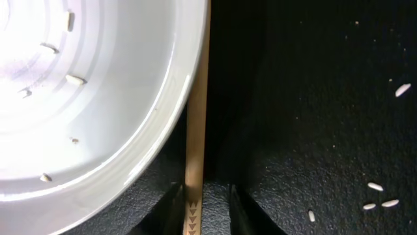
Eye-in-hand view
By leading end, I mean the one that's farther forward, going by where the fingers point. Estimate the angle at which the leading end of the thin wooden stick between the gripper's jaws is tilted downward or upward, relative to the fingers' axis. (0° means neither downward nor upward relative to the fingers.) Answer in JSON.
{"direction": "up", "degrees": 74}
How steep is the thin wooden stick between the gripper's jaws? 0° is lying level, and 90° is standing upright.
1 degree.
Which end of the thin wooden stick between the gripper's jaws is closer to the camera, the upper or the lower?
Upper.
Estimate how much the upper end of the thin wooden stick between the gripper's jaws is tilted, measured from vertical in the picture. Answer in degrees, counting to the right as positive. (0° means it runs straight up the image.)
5
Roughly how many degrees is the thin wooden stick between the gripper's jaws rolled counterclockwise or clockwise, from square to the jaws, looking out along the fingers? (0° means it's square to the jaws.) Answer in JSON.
{"direction": "CW", "degrees": 5}
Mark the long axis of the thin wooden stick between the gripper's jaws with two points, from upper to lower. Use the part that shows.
(208, 0) and (188, 234)
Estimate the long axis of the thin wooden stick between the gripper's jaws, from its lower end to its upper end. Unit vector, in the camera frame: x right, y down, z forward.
x=0.09, y=-0.98, z=-0.15
